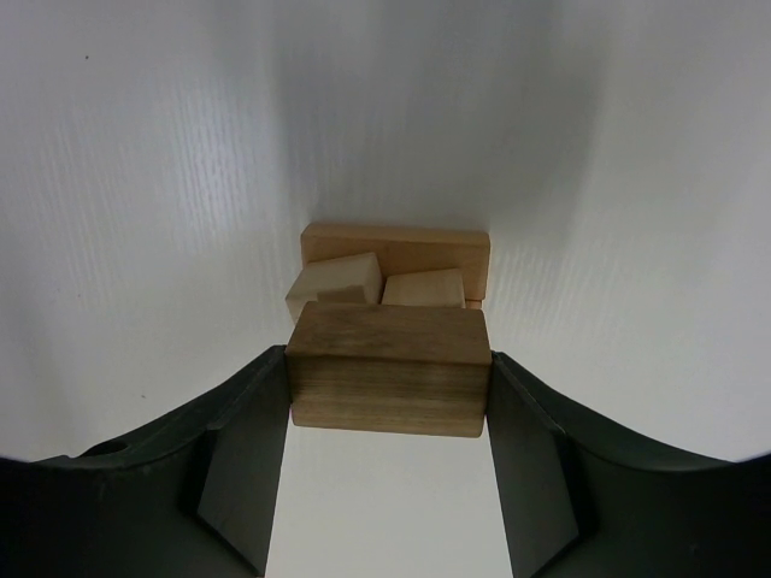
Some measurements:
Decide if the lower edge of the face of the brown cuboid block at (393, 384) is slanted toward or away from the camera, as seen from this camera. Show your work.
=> Normal (right, down, forward): (-0.08, 0.44, -0.89)
Result: away from the camera
